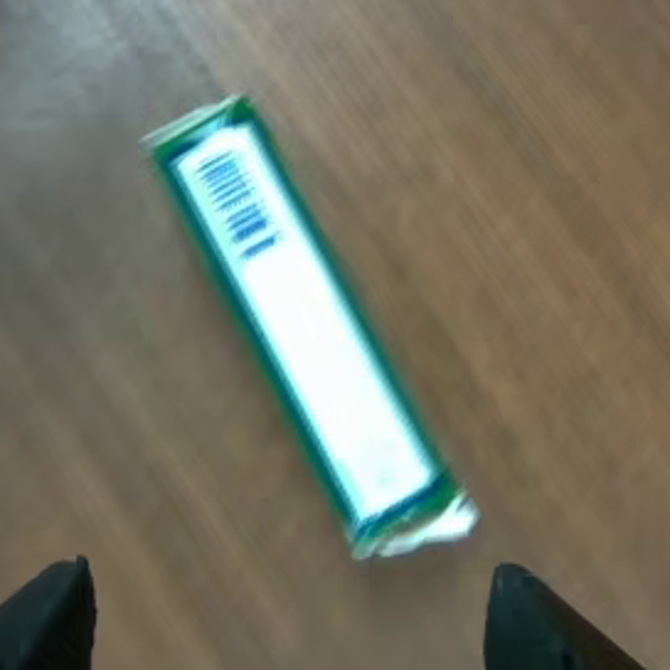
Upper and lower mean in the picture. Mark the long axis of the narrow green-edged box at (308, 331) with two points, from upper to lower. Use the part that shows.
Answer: (192, 113) and (427, 555)
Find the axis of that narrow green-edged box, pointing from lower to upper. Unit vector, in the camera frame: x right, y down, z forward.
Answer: x=-0.47, y=-0.88, z=0.03
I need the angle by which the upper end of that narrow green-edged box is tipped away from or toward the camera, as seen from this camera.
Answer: 3 degrees away from the camera
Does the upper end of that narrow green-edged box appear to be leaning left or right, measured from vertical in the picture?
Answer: left
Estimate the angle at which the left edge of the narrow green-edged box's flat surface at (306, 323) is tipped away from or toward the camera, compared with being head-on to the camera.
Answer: 4 degrees toward the camera
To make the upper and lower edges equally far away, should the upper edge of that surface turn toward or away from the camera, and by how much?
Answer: turn it 6 degrees toward the camera
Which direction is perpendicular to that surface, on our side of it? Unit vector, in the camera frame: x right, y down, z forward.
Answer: x=0.11, y=-0.09, z=-0.99
